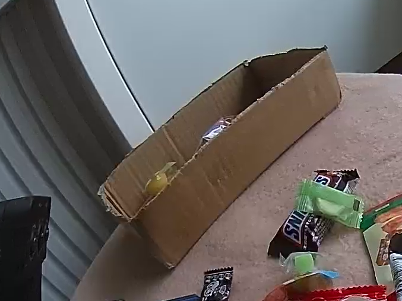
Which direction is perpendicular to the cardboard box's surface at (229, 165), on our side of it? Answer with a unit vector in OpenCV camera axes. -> [0.48, 0.21, -0.85]
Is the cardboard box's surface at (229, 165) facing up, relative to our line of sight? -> no
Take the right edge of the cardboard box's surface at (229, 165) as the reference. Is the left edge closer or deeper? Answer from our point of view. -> closer
